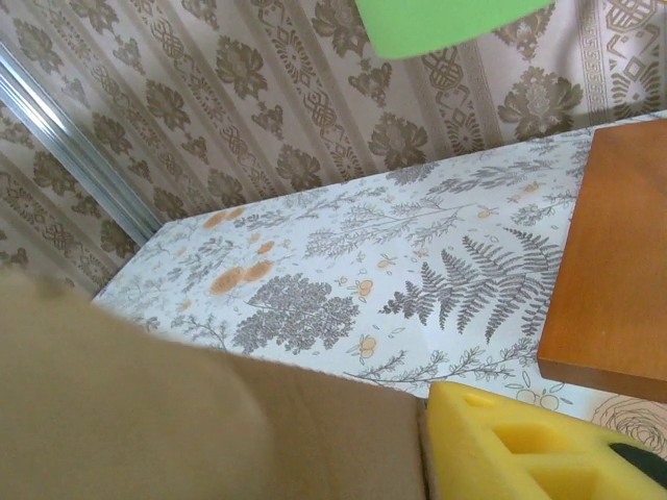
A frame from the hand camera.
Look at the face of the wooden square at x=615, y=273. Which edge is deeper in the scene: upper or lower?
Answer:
The upper edge.
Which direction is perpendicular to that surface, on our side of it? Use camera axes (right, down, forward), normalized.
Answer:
x=-0.44, y=-0.72, z=-0.53
